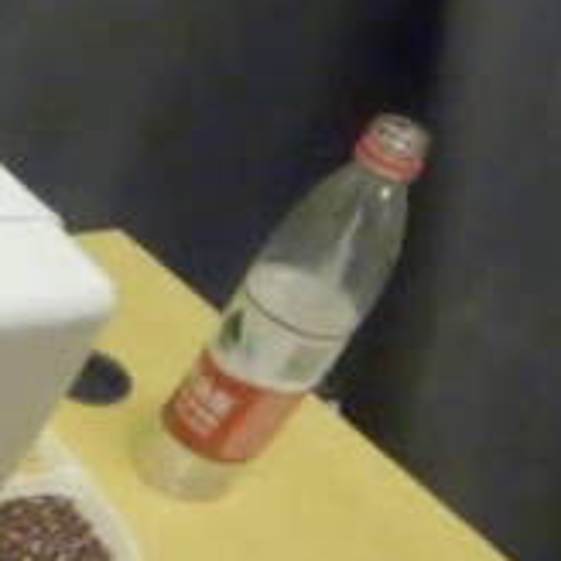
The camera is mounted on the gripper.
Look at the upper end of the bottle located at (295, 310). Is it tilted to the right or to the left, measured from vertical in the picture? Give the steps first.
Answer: Ends: upper (405, 118); lower (162, 490)
Result: right
